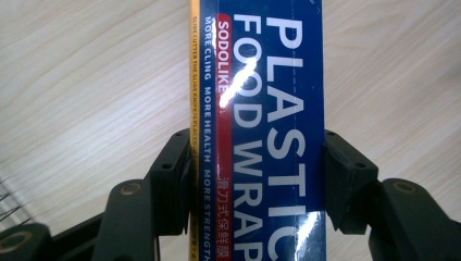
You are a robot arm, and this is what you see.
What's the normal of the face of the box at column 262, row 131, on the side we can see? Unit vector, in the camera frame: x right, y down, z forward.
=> x=0.13, y=-0.08, z=-0.99
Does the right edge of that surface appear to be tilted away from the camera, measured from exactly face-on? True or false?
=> True
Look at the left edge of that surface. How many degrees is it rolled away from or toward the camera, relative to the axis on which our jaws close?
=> 7° toward the camera
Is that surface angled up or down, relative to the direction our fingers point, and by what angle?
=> 22° up
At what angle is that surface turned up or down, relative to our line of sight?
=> 5° up
